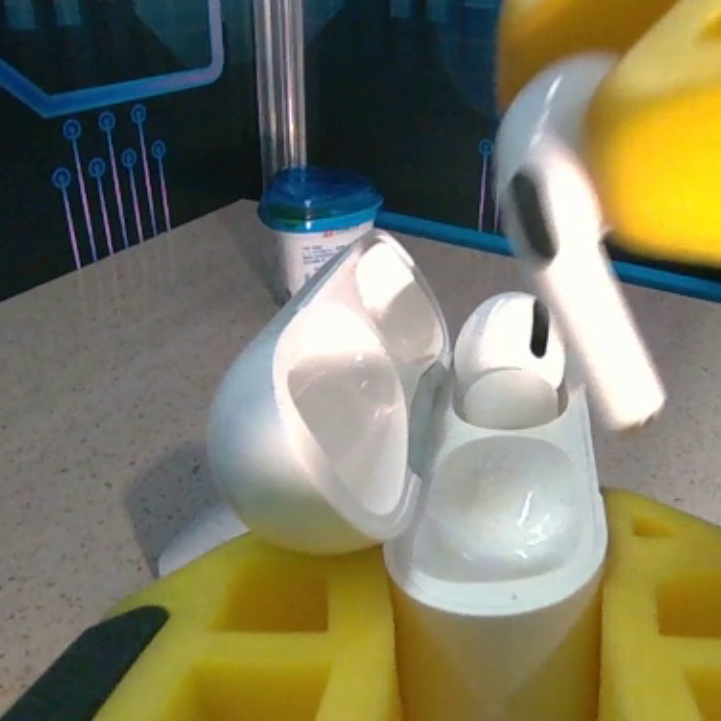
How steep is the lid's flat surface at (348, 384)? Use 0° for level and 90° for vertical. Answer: 49°
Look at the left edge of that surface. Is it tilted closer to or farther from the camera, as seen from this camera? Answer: closer
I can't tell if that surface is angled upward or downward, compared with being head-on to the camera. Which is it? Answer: up
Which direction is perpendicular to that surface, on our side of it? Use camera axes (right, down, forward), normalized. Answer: x=0.70, y=-0.44, z=-0.56
